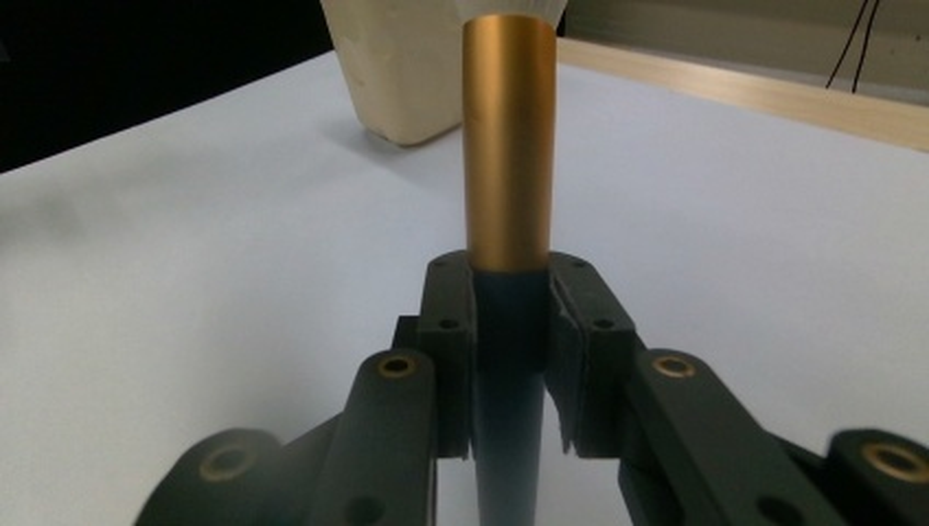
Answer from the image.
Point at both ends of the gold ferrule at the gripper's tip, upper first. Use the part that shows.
x=507, y=15 and x=511, y=270

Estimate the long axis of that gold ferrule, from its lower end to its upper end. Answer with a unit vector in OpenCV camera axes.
(-0.04, -0.97, -0.25)

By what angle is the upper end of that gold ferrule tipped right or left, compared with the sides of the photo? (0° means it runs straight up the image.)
1° left

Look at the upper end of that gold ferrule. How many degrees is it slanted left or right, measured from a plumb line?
6° right

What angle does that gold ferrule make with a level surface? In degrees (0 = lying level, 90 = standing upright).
62°

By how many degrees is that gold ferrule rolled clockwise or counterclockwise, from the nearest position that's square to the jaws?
2° counterclockwise

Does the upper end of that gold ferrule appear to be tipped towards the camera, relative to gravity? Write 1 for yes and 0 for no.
0

